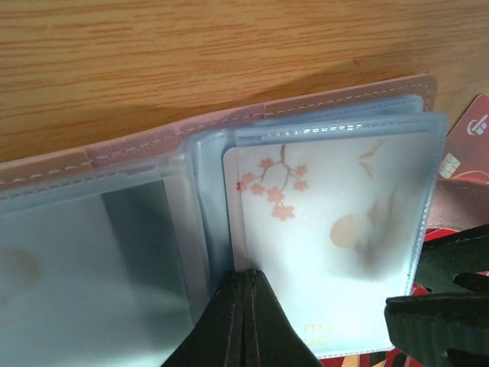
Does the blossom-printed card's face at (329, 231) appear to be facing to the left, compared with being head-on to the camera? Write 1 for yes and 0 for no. 0
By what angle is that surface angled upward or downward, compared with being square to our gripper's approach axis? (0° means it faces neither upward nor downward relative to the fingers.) Down by 1 deg.
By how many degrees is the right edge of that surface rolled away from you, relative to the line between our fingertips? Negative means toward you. 7
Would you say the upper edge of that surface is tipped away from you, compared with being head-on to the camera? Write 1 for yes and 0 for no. 0
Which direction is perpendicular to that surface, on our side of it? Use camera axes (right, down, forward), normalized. (0.11, 0.45, -0.89)
